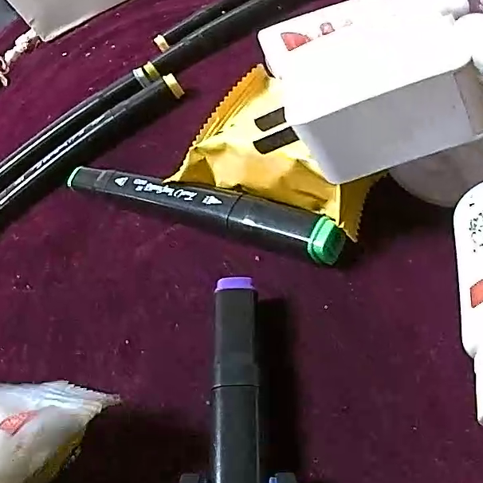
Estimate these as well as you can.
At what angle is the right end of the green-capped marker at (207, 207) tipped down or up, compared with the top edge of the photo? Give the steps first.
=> Ends: right (345, 248); left (68, 175)
Result: down by 15°
